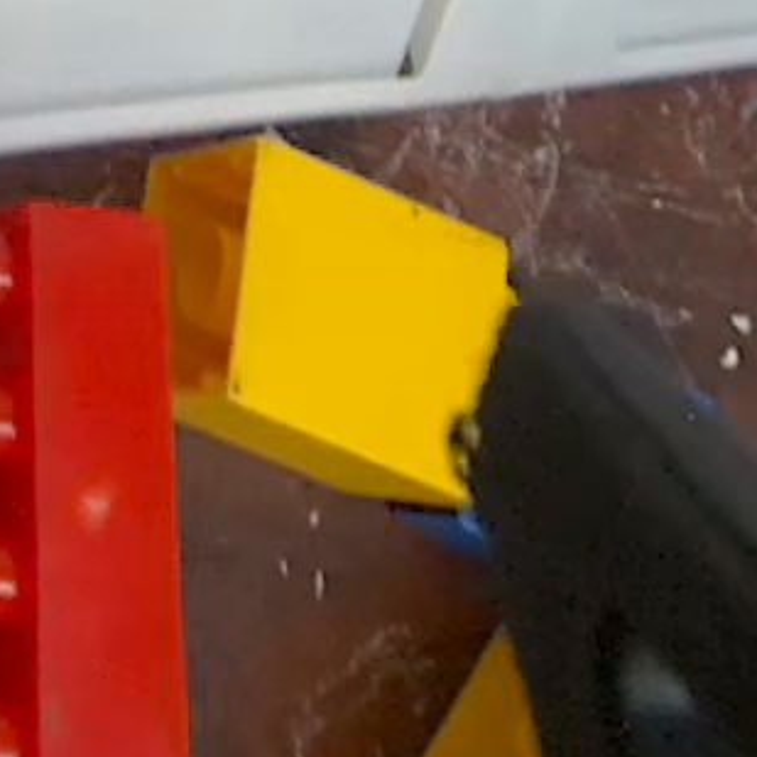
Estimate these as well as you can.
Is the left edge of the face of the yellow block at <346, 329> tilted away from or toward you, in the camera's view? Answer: toward
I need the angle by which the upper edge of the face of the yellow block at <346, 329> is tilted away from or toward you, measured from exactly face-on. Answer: away by 2 degrees
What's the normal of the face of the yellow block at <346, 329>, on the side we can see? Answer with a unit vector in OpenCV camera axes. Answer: [0.55, -0.01, -0.83]
